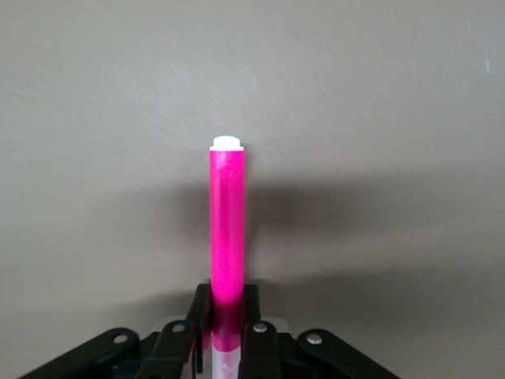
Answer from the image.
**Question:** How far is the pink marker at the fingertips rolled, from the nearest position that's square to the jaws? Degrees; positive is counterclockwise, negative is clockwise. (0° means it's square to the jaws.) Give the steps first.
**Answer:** Ends: lower x=227, y=378; upper x=226, y=136
Axis, upper to lower (right, down, forward): (-0.01, 0.98, 0.18)
Fingers: (-0.02, -0.11, 0.99)
Result: -2

